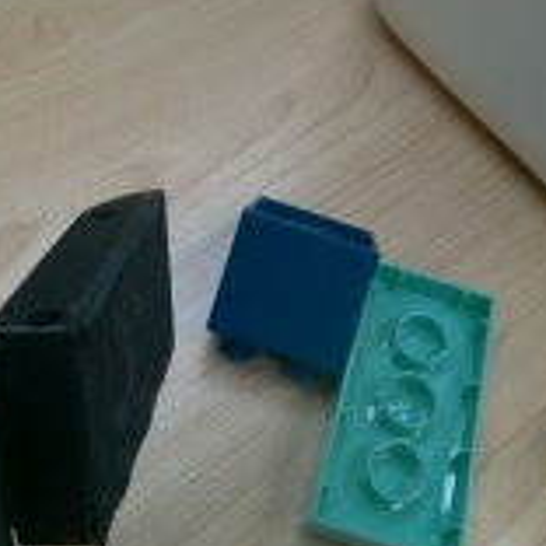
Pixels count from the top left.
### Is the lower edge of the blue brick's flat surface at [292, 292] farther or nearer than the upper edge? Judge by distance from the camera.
farther

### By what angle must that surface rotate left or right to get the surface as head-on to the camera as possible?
turn it right by 3 degrees

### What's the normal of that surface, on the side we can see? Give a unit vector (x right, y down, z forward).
x=-0.07, y=0.22, z=-0.97

